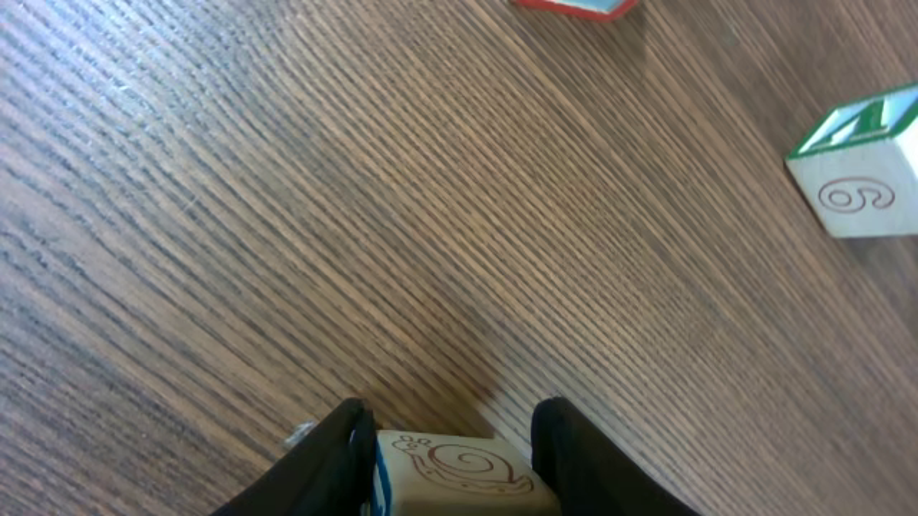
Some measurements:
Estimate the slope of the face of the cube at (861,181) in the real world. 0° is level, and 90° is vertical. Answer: 89°.
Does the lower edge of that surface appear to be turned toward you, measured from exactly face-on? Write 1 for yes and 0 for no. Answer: 0
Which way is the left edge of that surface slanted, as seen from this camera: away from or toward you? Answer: Away from me.
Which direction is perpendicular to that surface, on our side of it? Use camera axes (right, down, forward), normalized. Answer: [-0.72, 0.65, -0.25]
